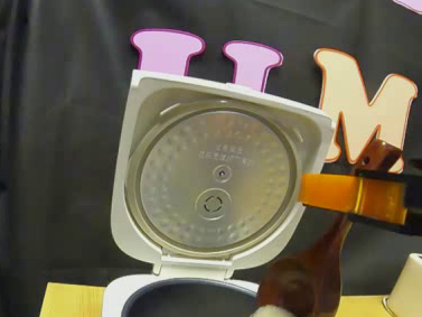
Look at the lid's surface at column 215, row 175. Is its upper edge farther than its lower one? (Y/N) N
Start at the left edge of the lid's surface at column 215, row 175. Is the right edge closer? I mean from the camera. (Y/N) N
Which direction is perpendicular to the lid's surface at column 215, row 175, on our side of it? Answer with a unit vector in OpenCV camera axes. x=0.24, y=0.31, z=-0.92
